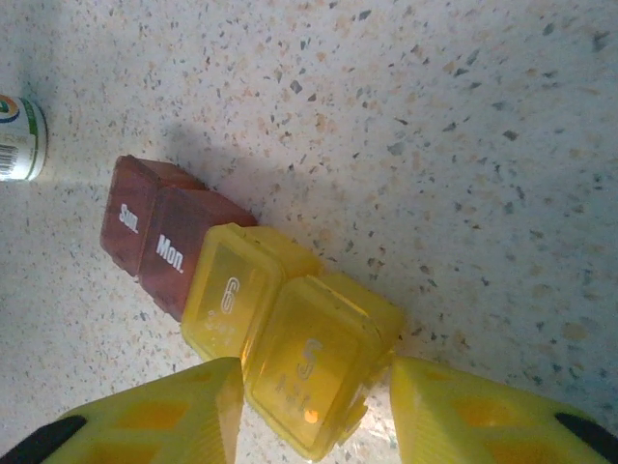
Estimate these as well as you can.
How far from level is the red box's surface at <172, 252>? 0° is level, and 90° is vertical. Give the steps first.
Normal (right, down, forward): (-0.58, 0.06, -0.81)
Up: (-0.57, 0.04, -0.82)
Result: 2 deg
